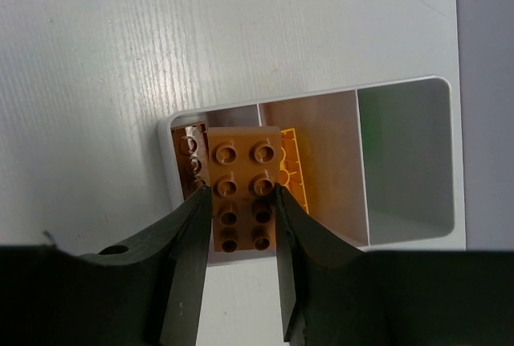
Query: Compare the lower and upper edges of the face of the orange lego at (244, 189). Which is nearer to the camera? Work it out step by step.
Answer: Normal (right, down, forward): x=0.12, y=0.38, z=-0.92
Result: upper
